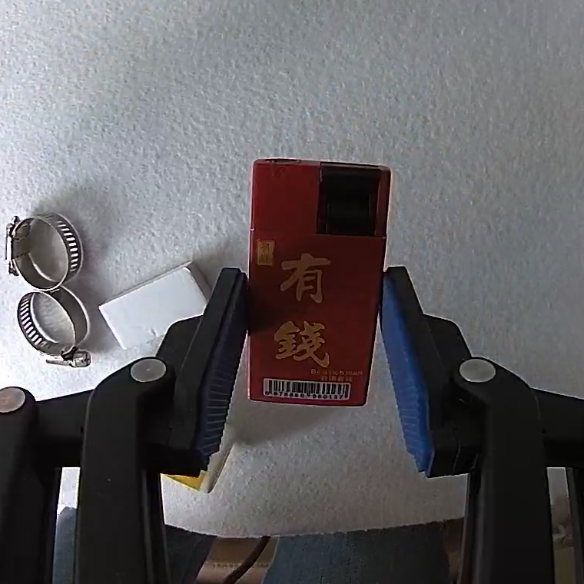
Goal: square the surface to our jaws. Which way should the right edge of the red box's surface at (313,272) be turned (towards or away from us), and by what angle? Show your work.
Normal (right, down, forward): x=-0.05, y=0.36, z=-0.93
Line between the fingertips: x=1.00, y=0.01, z=-0.04
Result: 0 degrees

